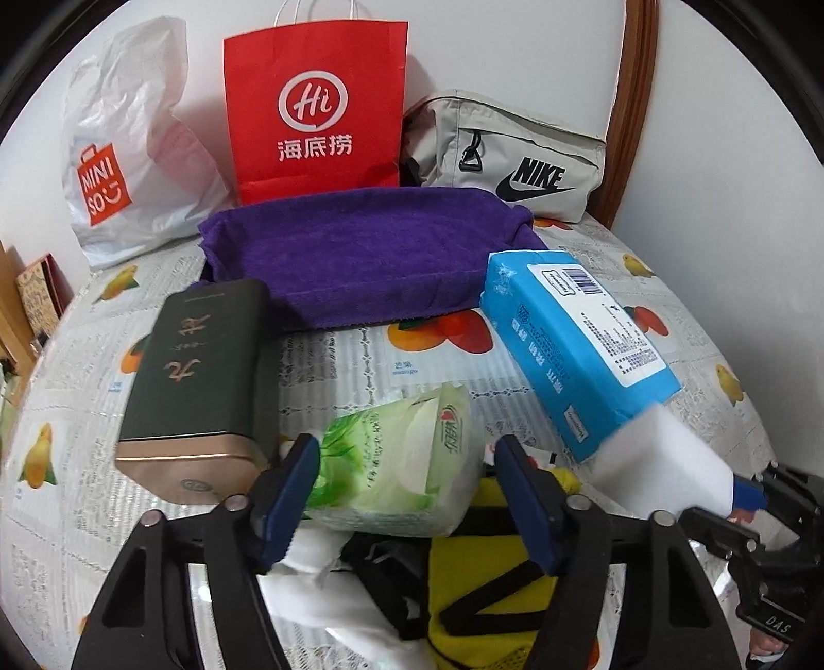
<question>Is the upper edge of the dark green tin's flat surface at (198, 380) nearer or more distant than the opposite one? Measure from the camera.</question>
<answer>more distant</answer>
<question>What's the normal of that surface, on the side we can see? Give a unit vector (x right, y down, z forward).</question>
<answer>x=0.10, y=-0.70, z=-0.71</answer>
